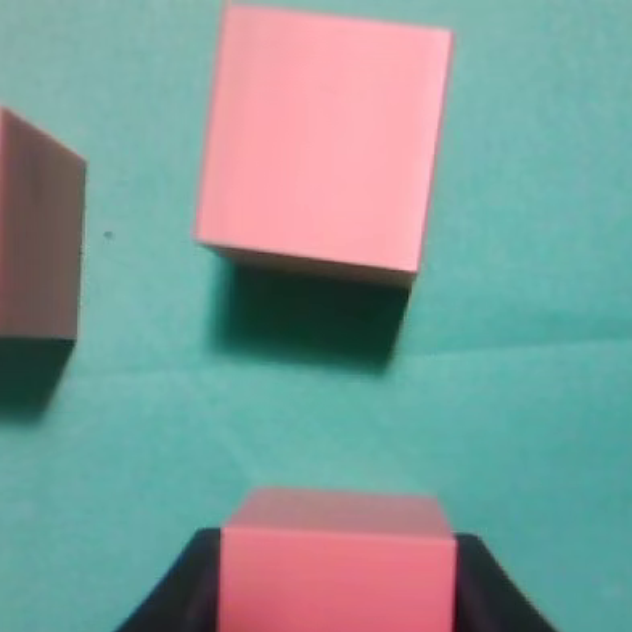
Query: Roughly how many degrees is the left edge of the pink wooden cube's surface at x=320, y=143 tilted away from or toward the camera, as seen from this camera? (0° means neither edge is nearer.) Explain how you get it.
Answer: Normal (right, down, forward): x=-0.09, y=-0.02, z=-1.00
Result: 5 degrees away from the camera.
